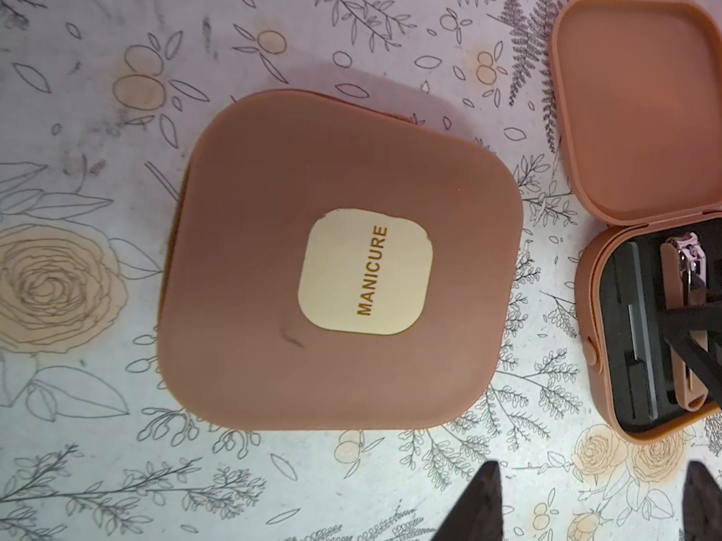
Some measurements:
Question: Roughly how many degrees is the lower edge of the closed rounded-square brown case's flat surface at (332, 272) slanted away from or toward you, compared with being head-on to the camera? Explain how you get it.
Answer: Normal (right, down, forward): [-0.02, 0.13, -0.99]
Result: 8° away

